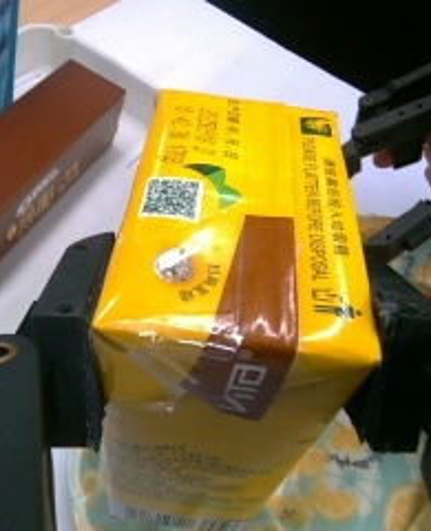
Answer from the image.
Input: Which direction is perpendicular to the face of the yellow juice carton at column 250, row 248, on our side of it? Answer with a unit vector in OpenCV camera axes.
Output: (0.16, -0.60, -0.79)
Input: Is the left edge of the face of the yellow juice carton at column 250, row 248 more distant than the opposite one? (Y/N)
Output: N
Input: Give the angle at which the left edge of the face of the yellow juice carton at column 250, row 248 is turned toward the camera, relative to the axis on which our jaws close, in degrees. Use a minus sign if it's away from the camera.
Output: 5
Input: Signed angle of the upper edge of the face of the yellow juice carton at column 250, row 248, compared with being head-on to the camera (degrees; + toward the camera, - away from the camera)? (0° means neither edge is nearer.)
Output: -40
